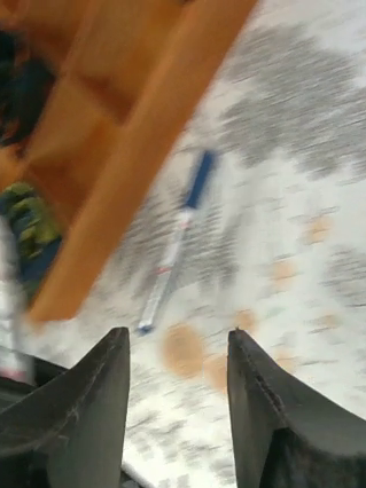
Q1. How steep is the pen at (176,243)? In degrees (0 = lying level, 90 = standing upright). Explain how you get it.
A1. Ends: upper (210,150); lower (142,335)
Axis, lower to upper (right, down, forward): (0.34, -0.90, -0.28)
Up: (-0.62, -0.05, -0.78)
Result: 3 deg

